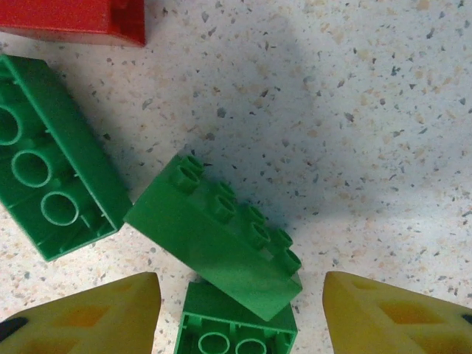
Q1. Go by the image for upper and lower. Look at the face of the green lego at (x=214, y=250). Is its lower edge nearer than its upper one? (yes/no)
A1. no

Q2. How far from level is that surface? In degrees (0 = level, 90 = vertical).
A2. 2°

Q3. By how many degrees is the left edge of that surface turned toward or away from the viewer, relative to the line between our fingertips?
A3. 3° toward

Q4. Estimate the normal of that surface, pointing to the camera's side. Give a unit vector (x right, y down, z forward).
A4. [0.04, 0.30, -0.95]

